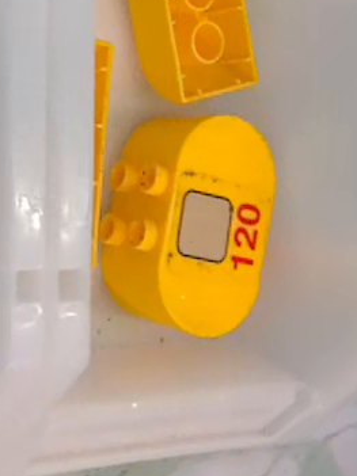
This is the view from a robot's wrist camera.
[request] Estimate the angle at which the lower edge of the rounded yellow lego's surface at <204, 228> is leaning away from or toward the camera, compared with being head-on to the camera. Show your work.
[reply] Normal (right, down, forward): [0.60, 0.06, -0.80]
Result: 4° away
